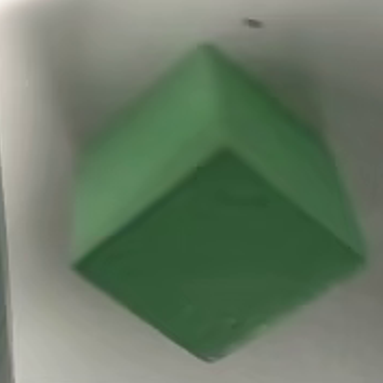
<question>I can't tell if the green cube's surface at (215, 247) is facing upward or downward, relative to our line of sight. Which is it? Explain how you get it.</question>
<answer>Normal (right, down, forward): (0.08, 0.59, -0.80)
Result: down</answer>
